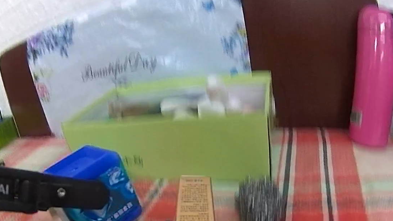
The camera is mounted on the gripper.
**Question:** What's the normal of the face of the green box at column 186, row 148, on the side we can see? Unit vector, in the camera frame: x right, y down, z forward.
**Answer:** [-0.26, 0.42, -0.87]

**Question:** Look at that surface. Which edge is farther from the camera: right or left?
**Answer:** The left edge.

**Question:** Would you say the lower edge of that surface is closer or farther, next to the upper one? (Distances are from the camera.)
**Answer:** Farther.

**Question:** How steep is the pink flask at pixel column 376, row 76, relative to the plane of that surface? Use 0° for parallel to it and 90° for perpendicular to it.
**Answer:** 13 deg.

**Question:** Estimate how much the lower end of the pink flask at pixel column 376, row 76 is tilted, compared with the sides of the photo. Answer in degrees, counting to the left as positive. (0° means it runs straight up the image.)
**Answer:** 6

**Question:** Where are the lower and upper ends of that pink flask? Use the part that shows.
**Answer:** column 365, row 145 and column 380, row 6

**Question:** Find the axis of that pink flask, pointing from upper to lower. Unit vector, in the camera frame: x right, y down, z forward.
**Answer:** [-0.02, 0.98, 0.21]

